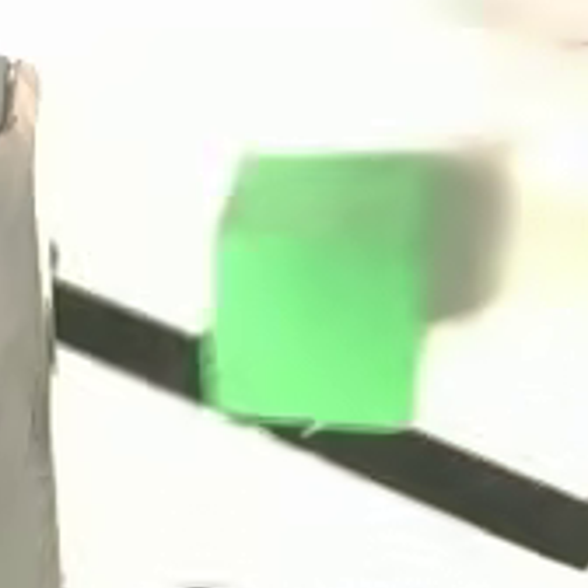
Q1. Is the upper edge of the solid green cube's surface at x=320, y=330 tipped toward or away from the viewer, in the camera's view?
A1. toward

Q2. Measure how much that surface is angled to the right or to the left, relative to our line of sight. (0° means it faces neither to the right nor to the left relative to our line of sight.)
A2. 5° left

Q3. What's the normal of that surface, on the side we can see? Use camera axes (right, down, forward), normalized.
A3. (-0.09, 0.47, -0.88)

